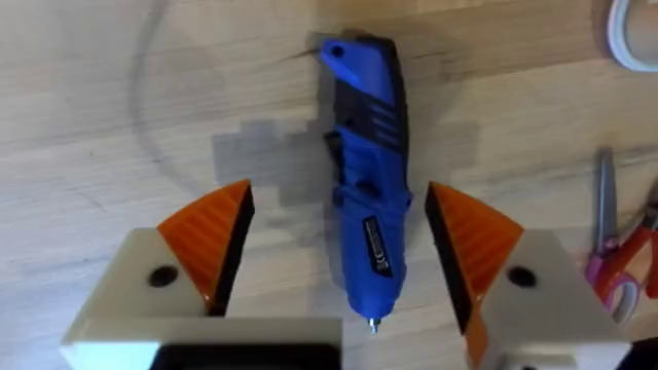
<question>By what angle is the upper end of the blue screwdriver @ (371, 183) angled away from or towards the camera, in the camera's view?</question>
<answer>towards by 24 degrees</answer>
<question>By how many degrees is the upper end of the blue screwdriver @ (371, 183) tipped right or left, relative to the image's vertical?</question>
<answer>left by 2 degrees</answer>
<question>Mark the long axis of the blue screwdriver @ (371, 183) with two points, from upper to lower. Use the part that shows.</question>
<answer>(366, 35) and (376, 332)</answer>
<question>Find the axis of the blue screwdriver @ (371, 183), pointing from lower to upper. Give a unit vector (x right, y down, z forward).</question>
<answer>[-0.07, -0.94, -0.35]</answer>
